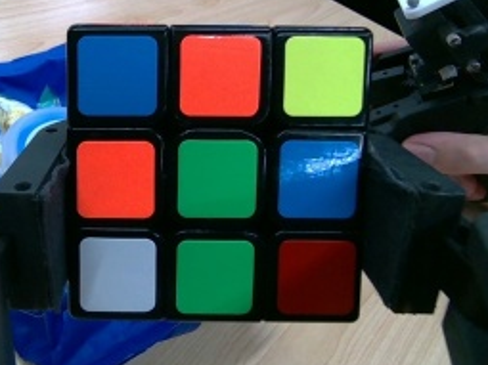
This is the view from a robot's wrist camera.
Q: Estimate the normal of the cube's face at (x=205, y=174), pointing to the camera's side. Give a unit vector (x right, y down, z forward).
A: x=0.16, y=0.17, z=-0.97
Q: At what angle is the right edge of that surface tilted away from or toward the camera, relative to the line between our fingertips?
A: toward by 2°
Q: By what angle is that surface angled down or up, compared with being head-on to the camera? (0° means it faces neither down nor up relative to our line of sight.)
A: down by 9°
